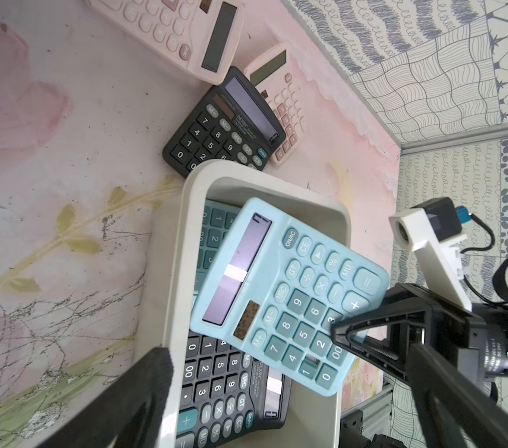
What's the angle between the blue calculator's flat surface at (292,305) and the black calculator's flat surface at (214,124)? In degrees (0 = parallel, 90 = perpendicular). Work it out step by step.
Normal (right, down, forward): x=-0.13, y=0.04, z=-0.99
Other normal: x=0.57, y=0.10, z=-0.82
Result: 42 degrees

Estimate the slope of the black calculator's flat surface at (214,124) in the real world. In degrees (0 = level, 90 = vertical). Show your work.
Normal (right, down, forward): x=0.57, y=0.10, z=-0.82
Up: x=0.62, y=0.00, z=-0.78
Result: 6 degrees

